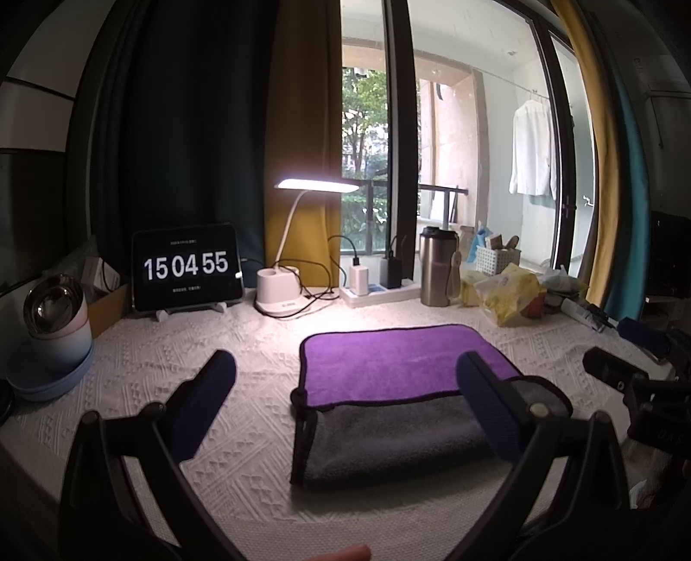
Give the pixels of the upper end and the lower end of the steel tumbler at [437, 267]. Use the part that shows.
[440, 227] and [432, 307]

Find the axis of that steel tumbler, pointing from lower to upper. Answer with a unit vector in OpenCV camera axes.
x=0.02, y=-0.95, z=-0.30

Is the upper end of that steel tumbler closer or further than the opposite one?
Closer.

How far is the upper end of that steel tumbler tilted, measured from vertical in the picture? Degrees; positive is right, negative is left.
6

